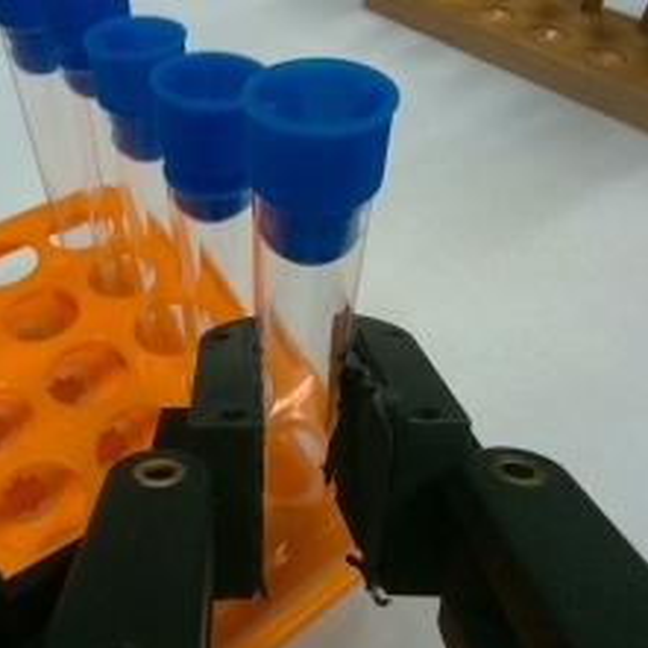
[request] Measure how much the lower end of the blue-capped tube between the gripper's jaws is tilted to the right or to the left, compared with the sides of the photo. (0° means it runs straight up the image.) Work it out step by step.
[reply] Ends: lower column 297, row 504; upper column 320, row 59
Result: 3 degrees left
